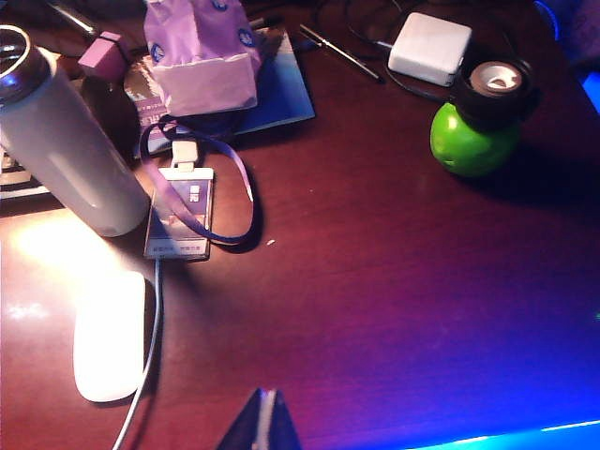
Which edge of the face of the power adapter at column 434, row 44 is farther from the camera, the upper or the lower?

the upper edge

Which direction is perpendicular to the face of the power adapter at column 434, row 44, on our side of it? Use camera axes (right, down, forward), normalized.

(-0.05, -0.44, -0.90)

